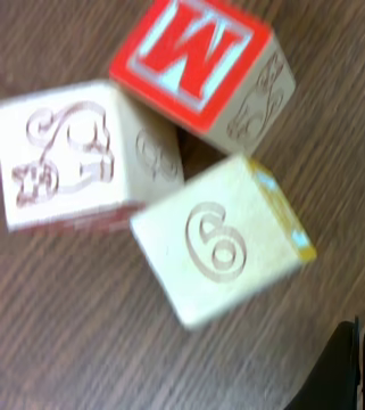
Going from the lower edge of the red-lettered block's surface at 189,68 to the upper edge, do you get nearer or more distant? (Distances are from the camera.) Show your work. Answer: Normal (right, down, forward): [-0.45, -0.10, -0.89]
Result: more distant
